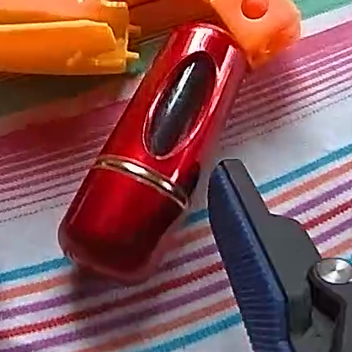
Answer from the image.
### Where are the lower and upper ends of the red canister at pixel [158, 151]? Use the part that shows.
[93, 272] and [219, 27]

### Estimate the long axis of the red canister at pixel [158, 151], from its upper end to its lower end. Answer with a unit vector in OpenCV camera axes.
[-0.41, 0.85, -0.32]

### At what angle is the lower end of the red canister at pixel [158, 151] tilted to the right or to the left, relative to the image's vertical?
left by 27°

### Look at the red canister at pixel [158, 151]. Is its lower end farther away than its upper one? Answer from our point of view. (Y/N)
N

